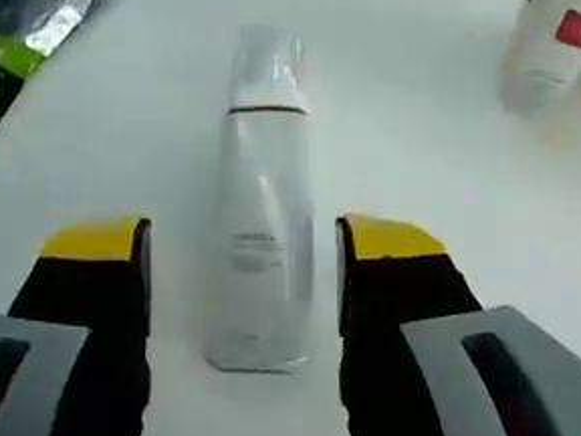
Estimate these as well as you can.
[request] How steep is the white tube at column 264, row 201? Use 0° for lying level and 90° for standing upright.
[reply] 1 deg
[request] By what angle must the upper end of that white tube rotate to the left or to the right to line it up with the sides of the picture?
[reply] 0 deg
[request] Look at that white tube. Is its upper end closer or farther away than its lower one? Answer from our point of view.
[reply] Farther away
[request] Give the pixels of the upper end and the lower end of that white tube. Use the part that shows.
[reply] column 262, row 27 and column 264, row 372
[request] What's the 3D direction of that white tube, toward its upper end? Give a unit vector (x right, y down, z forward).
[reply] [-0.04, -0.94, 0.35]
